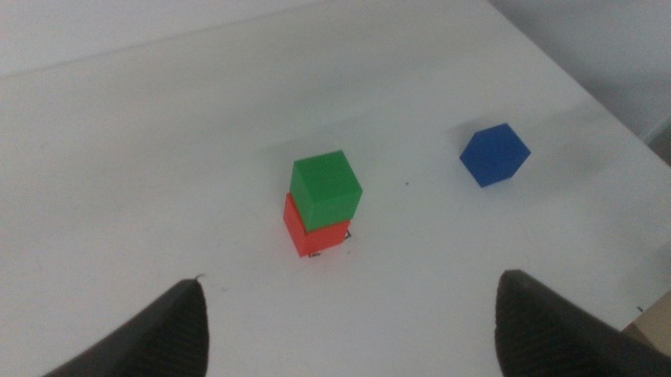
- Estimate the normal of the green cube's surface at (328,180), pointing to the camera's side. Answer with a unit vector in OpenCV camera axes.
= (0.16, -0.49, -0.86)
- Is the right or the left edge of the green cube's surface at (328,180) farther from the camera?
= Right
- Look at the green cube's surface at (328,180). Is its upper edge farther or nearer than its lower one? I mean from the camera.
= Farther
